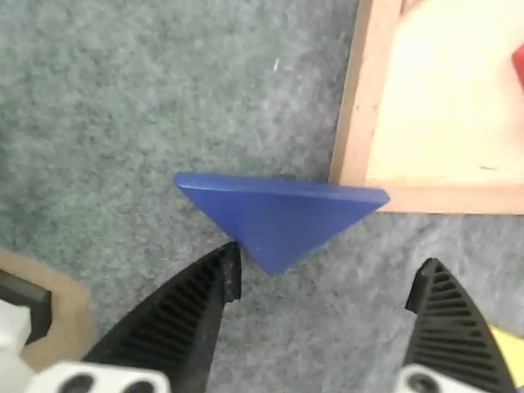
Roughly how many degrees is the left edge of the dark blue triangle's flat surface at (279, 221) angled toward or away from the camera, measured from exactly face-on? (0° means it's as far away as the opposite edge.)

3° toward the camera.

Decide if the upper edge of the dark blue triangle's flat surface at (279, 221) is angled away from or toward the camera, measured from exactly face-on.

Toward the camera.

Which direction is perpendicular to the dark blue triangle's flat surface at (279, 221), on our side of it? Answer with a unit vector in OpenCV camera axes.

[0.01, 0.50, -0.86]

